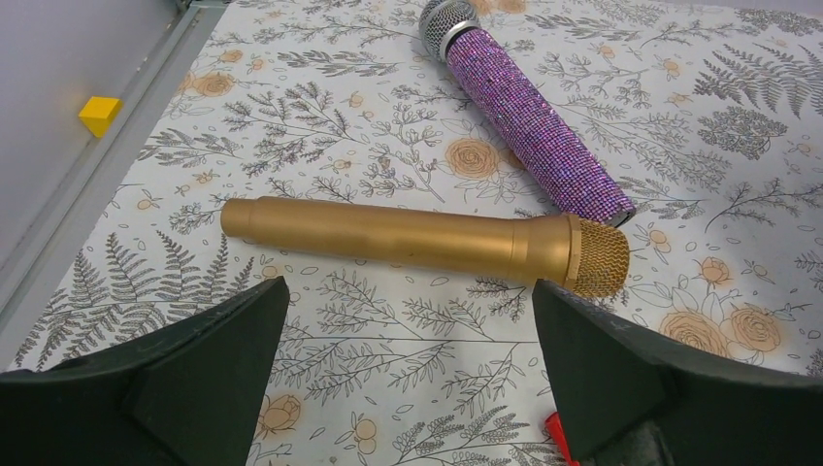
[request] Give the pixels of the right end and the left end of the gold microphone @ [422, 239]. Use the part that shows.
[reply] [628, 262] and [220, 218]
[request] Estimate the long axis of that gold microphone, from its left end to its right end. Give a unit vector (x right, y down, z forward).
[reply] [0.98, 0.10, -0.17]
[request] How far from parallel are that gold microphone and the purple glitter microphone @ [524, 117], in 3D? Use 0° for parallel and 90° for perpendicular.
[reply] 54 degrees
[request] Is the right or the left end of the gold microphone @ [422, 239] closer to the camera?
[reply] right
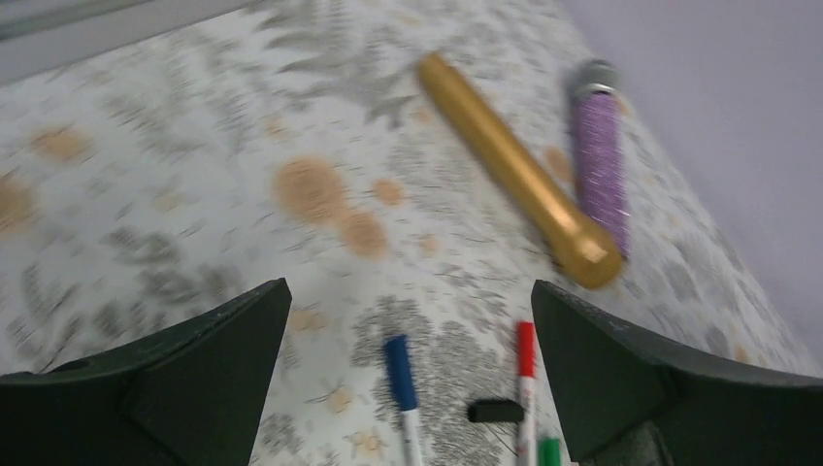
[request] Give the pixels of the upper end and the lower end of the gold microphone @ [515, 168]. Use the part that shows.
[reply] [420, 61] and [611, 279]
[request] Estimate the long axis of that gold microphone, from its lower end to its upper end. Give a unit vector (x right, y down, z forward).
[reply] [-0.67, -0.74, -0.03]
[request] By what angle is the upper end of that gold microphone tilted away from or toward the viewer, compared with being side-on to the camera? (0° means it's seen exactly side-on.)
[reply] 5 degrees toward
